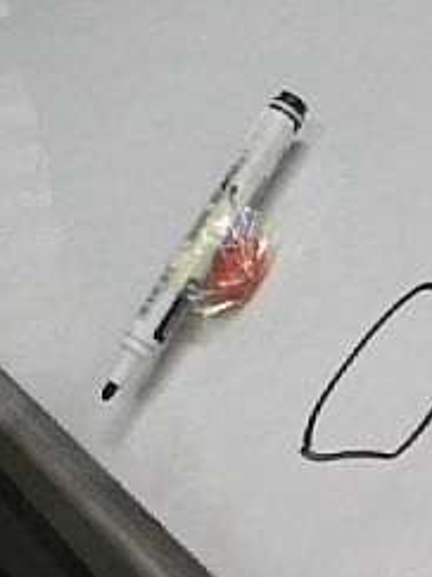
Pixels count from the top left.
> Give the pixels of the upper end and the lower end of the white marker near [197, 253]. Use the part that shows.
[297, 96] and [104, 400]
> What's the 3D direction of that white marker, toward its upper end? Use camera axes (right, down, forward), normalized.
[0.54, -0.83, 0.14]
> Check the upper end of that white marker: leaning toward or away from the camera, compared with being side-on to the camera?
Away.
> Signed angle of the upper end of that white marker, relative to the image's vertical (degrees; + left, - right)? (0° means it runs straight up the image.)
-32
